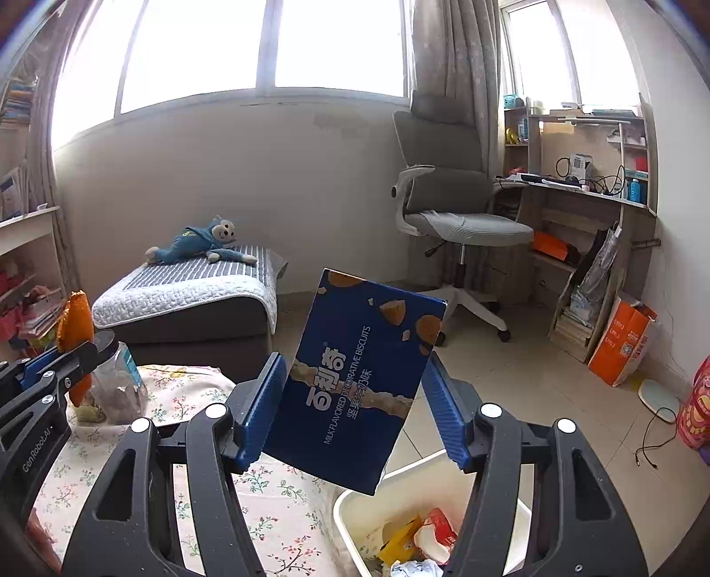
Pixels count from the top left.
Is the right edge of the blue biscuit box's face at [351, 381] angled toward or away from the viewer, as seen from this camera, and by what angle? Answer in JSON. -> {"direction": "toward", "degrees": 7}
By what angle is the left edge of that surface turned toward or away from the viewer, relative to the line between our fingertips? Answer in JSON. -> {"direction": "away", "degrees": 6}
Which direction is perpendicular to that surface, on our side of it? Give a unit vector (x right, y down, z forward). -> (-0.11, -0.24, -0.96)
